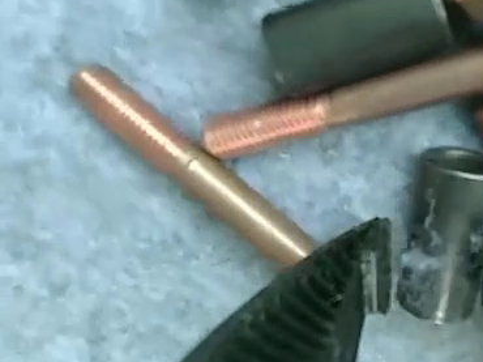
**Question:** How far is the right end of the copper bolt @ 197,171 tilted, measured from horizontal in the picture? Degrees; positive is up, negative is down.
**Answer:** -40

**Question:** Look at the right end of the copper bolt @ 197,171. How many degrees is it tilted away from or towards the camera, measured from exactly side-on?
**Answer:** 7° towards.

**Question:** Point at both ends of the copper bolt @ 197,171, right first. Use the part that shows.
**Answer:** 304,260 and 76,72

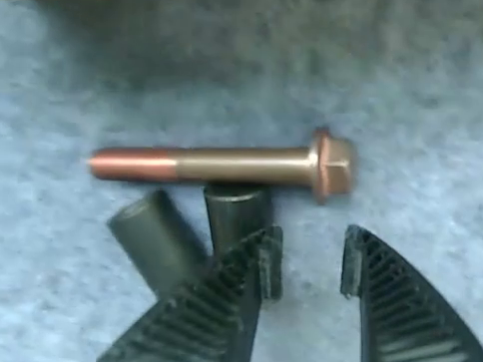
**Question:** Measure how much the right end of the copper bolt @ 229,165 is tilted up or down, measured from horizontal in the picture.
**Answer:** 0°.

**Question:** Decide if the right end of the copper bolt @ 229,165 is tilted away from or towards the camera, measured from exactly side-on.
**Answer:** Towards.

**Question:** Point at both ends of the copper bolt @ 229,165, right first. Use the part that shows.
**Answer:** 353,166 and 89,165

